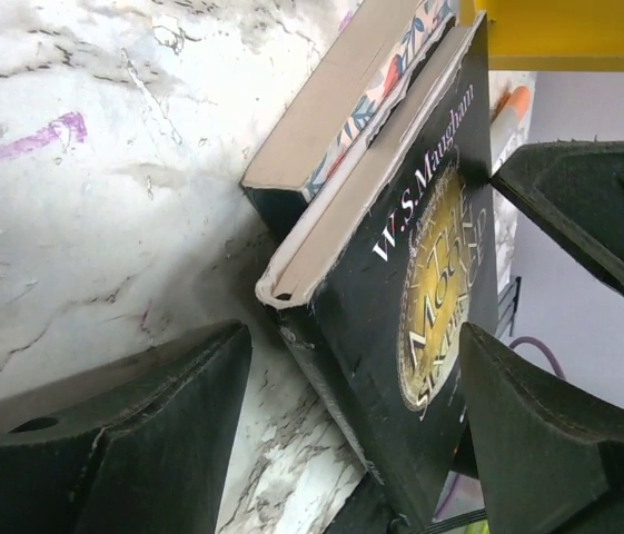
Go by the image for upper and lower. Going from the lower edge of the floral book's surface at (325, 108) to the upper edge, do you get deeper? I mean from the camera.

Yes

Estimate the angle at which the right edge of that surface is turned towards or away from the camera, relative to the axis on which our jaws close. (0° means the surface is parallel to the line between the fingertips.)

Towards the camera by 14 deg

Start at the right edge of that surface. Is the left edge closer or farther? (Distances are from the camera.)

Farther

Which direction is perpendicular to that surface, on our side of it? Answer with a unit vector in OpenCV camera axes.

x=-0.34, y=-0.57, z=-0.75

